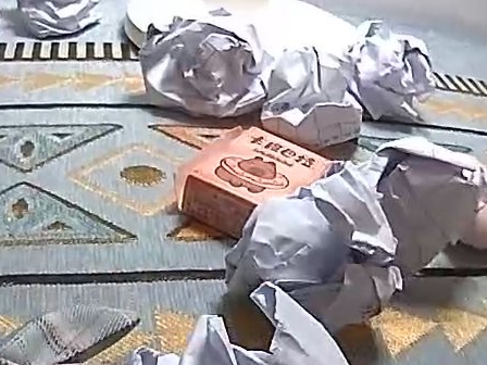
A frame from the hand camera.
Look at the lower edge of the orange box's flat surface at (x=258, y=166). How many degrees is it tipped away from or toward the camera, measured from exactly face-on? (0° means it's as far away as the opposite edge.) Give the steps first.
Normal (right, down, forward): (0.18, -0.83, -0.52)
Result: Toward the camera by 59°
